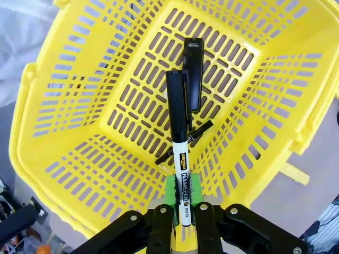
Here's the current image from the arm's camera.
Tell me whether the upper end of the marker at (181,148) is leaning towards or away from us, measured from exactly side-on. Towards
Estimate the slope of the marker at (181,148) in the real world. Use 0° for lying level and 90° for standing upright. 2°
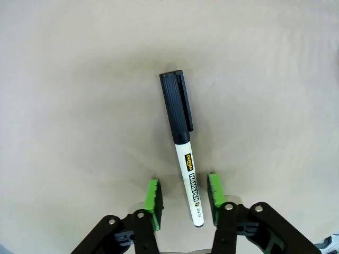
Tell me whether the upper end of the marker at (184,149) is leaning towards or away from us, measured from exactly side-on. Towards
